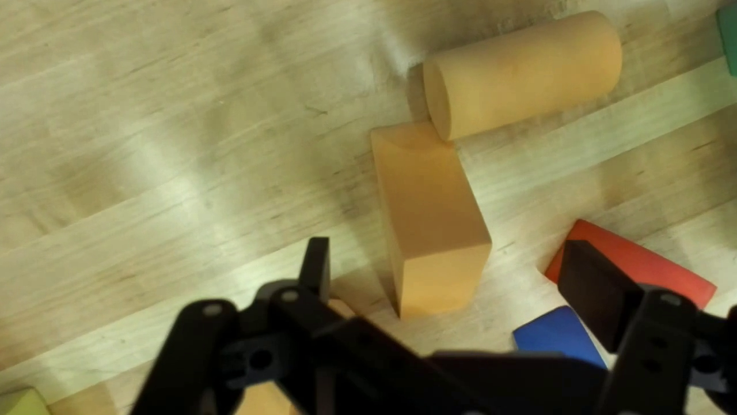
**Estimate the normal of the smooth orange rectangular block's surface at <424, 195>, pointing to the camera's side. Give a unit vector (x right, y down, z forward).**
x=-0.03, y=-0.50, z=-0.87

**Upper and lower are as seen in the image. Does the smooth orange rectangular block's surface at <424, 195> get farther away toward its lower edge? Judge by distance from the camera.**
no

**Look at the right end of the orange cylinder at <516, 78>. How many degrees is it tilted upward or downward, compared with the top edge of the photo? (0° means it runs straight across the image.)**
upward by 19°

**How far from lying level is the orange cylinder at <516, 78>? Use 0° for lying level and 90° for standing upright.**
0°

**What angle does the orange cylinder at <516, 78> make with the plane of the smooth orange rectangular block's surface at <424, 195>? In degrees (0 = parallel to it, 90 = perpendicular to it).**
6°

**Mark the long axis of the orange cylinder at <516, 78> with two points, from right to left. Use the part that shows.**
<620, 42> and <428, 108>

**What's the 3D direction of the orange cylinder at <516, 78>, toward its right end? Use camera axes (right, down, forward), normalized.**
x=0.94, y=-0.33, z=0.04

